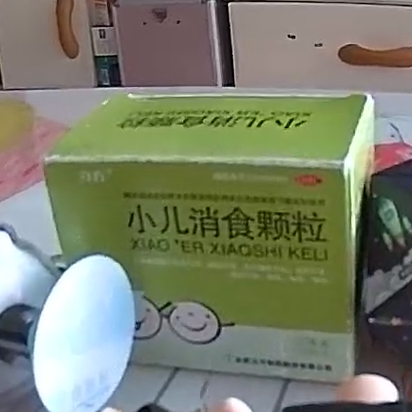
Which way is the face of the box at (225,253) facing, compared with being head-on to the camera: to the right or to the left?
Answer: left
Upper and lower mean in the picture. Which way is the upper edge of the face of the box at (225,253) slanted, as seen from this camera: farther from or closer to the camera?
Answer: closer
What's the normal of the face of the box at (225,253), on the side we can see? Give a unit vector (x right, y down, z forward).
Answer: [-0.34, 0.45, -0.83]
